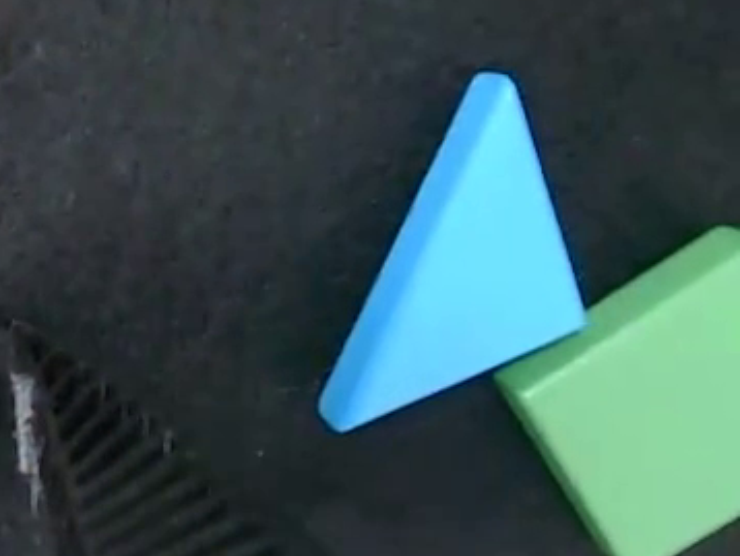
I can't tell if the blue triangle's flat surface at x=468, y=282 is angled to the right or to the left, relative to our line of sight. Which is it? Right.
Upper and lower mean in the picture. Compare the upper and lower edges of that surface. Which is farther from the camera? Lower.
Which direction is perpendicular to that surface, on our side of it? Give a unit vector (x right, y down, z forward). x=0.33, y=0.31, z=-0.89
